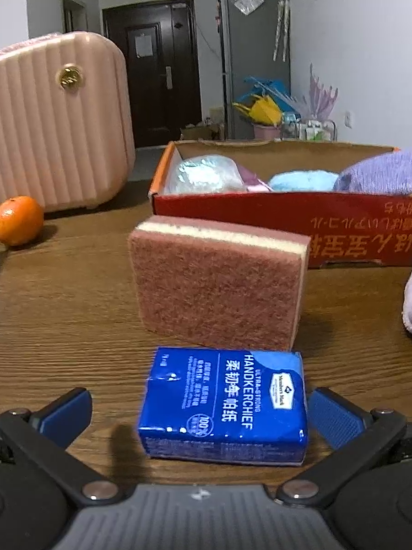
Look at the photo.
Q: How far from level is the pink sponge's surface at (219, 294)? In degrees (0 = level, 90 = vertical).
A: 87°.
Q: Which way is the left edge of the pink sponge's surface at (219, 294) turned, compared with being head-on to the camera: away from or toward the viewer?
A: Away from the viewer.
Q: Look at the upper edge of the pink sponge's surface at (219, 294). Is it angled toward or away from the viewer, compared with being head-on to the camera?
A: Toward the viewer.
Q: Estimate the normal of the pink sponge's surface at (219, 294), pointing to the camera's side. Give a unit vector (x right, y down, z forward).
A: (-0.36, 0.47, -0.81)
